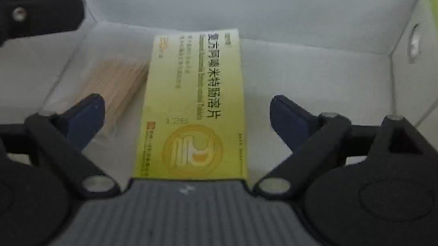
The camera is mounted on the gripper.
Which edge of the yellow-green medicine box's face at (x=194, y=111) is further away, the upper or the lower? upper
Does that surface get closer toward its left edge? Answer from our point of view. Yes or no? no
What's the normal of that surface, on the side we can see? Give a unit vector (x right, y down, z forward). x=-0.10, y=-0.43, z=-0.90
